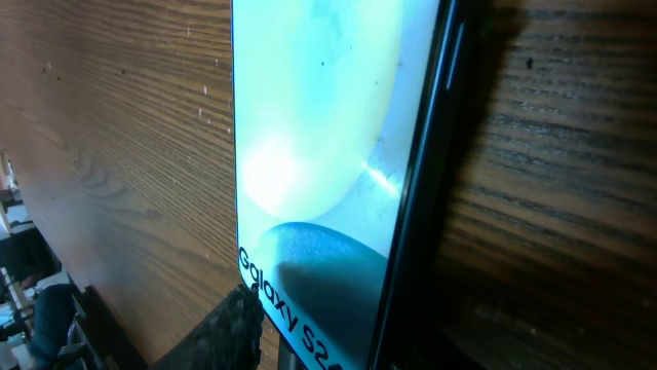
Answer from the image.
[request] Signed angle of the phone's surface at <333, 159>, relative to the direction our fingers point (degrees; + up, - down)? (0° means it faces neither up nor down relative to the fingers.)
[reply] 11
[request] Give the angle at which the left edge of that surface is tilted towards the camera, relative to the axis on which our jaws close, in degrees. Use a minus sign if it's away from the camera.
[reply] -43
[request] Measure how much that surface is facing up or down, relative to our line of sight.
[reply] Down by 9°.
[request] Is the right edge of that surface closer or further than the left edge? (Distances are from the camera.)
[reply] Closer.
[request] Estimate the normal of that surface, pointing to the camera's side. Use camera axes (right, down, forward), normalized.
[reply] (-0.69, 0.17, -0.71)
